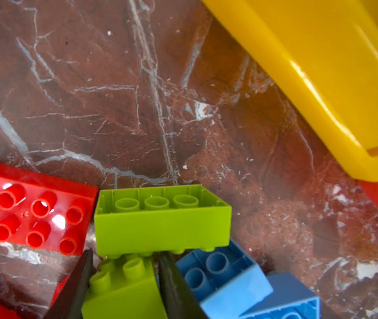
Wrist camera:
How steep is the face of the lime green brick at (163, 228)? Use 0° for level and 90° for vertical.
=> 5°
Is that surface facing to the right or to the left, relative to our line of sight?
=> To the right
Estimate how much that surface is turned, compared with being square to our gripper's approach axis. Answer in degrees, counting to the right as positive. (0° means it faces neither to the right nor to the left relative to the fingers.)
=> 0
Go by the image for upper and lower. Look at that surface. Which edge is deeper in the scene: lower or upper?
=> The lower edge
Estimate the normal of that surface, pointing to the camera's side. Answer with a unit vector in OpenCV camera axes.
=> [0.35, 0.10, -0.93]
